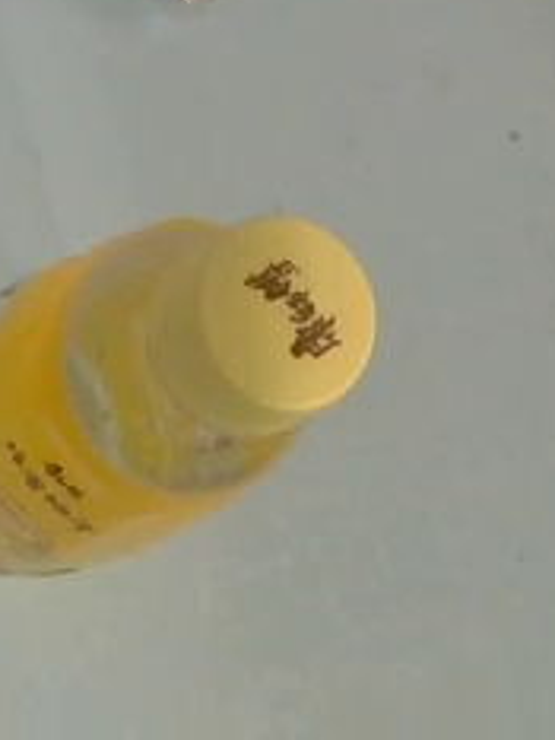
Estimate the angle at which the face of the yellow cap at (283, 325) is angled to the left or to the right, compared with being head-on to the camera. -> 21° to the right.
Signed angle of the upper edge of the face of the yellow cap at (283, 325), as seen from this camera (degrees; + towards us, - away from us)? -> -12
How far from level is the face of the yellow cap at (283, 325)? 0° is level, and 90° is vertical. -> 2°.
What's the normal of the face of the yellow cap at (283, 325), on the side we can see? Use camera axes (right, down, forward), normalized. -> [0.35, -0.16, -0.92]
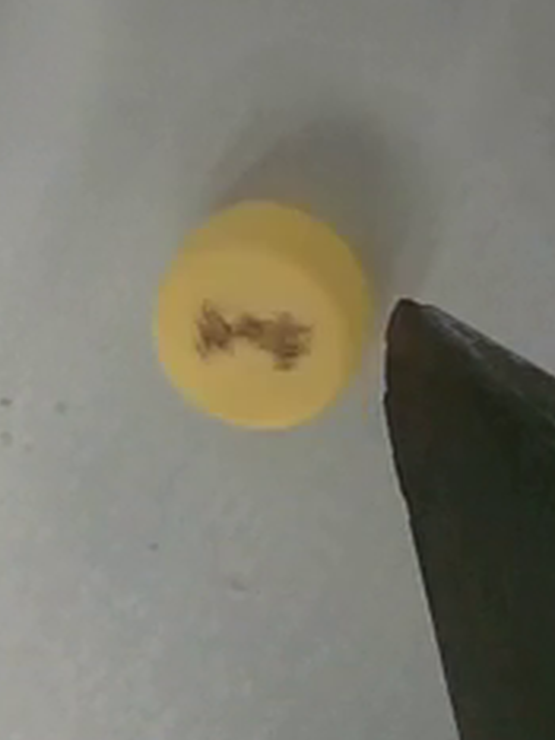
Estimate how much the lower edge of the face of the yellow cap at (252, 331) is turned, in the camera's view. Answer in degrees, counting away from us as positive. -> 8
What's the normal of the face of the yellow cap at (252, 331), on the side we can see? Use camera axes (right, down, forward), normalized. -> [-0.13, 0.17, -0.98]
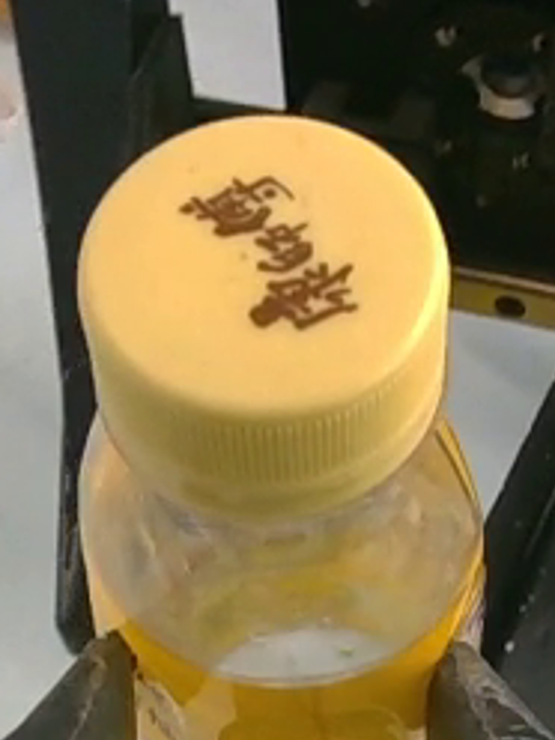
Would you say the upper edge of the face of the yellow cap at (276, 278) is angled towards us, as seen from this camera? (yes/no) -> No.
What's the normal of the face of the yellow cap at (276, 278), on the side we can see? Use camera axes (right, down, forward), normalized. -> [-0.03, -0.56, -0.83]
